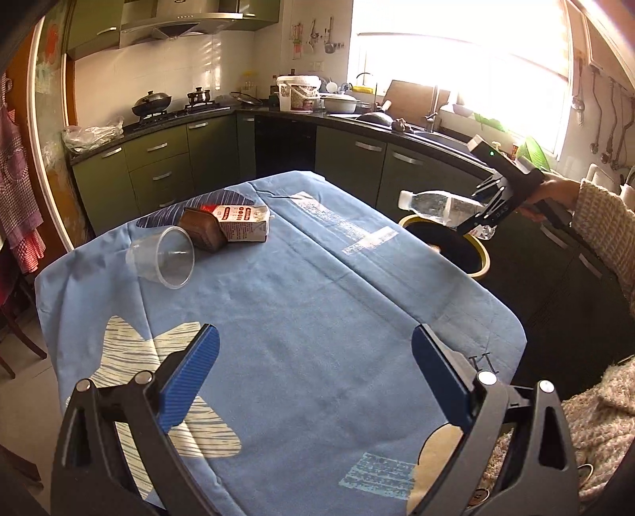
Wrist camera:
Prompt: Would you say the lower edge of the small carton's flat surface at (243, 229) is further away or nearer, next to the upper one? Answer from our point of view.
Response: further away

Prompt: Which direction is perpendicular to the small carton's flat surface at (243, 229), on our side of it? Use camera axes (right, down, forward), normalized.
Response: x=0.20, y=0.53, z=-0.82

